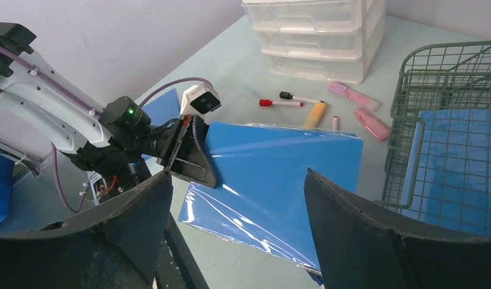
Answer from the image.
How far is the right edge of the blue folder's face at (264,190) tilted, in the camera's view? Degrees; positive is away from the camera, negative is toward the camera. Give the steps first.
Normal (right, down, forward): [-0.39, -0.33, -0.86]
Result: -19
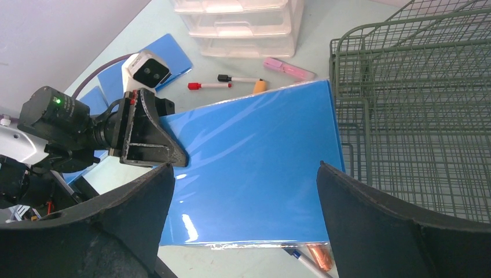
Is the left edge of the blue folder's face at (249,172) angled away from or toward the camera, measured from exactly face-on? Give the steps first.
Normal (right, down, forward): [-0.37, -0.21, -0.91]
Result: Away.
